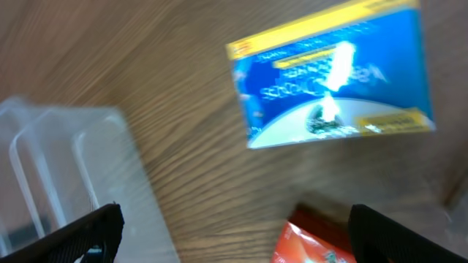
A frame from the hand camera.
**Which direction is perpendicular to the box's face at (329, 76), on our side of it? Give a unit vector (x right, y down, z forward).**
(-0.44, 0.12, -0.89)

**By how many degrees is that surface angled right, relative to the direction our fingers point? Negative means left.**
-27

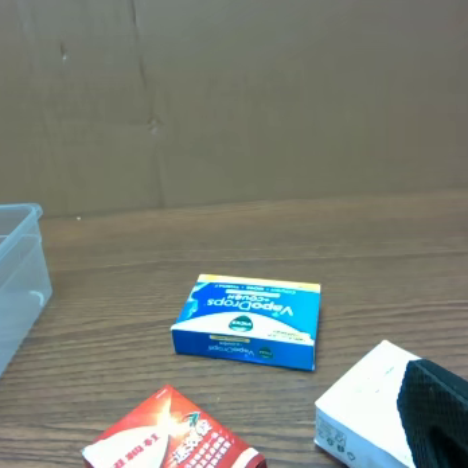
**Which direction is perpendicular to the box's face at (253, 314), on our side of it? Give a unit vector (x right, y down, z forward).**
(-0.07, -0.89, -0.46)

